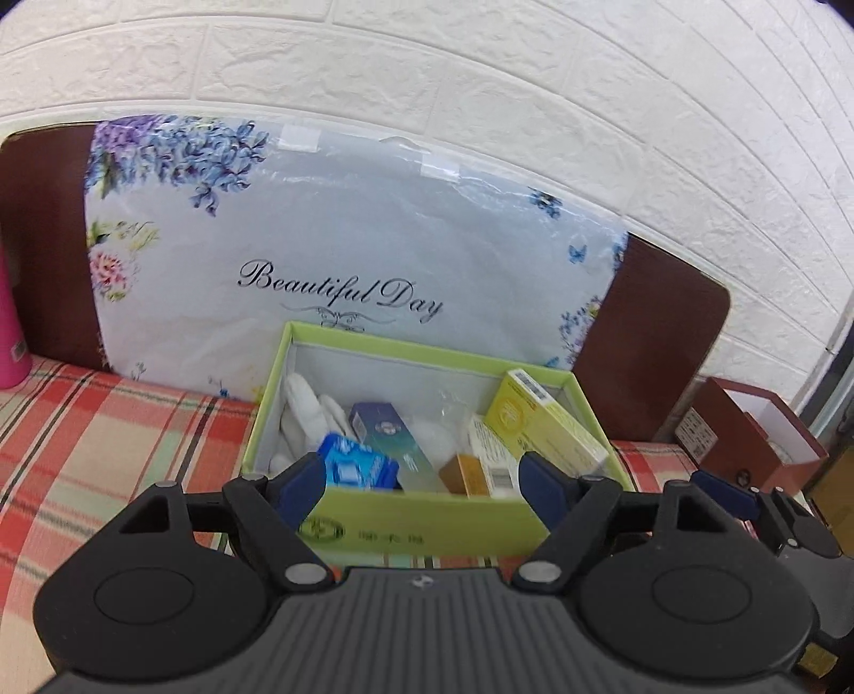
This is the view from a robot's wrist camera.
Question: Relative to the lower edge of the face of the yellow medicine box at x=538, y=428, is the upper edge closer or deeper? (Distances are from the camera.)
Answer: Closer

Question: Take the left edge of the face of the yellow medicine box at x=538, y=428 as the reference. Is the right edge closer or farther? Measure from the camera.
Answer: Closer

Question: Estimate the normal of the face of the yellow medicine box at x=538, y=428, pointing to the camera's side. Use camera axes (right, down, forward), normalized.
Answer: (-0.79, 0.09, -0.61)

